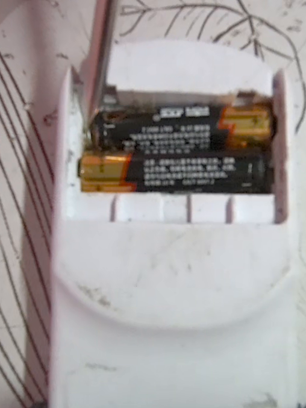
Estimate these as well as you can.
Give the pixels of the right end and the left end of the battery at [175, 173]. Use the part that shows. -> [271, 172] and [79, 174]
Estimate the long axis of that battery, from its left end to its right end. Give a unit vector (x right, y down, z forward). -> [1.00, -0.01, -0.07]
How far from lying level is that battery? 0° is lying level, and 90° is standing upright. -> 2°
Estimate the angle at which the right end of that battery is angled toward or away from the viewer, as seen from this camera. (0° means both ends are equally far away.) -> 1° toward the viewer
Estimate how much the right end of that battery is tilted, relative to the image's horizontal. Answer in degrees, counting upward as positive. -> 1
